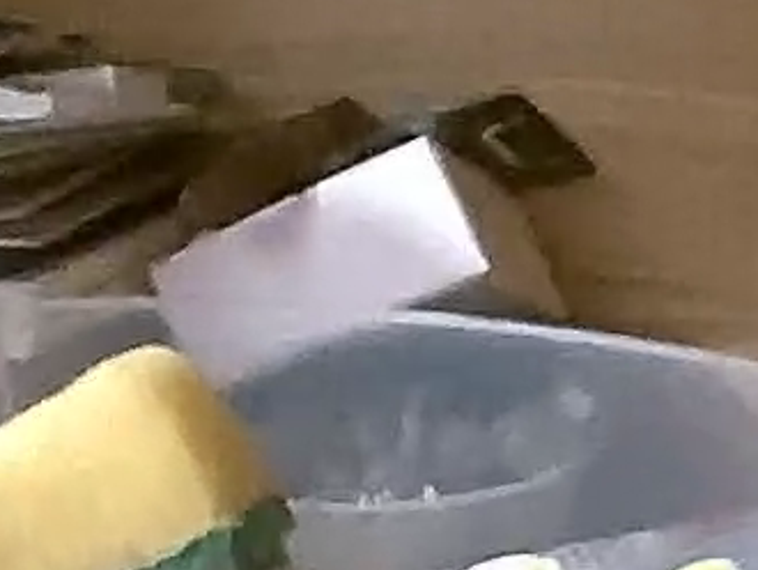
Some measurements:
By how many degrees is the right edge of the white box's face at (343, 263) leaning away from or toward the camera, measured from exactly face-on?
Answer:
20 deg toward
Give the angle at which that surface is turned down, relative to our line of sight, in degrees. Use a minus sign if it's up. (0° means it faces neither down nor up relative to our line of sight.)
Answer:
-5
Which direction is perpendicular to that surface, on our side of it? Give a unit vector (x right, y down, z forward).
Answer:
(-0.32, -0.07, -0.94)
